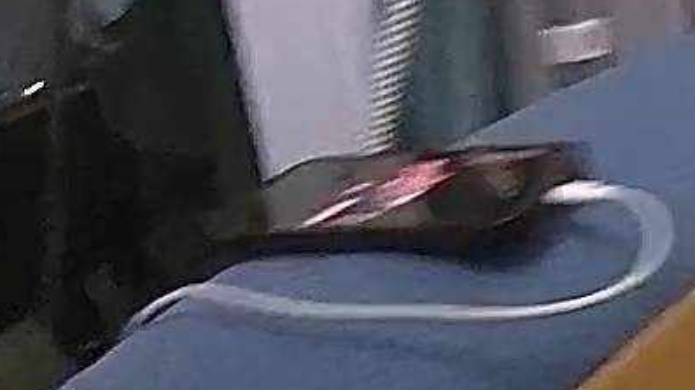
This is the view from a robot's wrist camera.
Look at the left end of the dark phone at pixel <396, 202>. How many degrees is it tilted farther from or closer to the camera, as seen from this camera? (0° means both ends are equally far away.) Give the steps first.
Ends: left <215, 221>; right <580, 189>
Axis, right to left (right, down, forward): x=-0.84, y=0.04, z=0.54
Result: farther by 31°

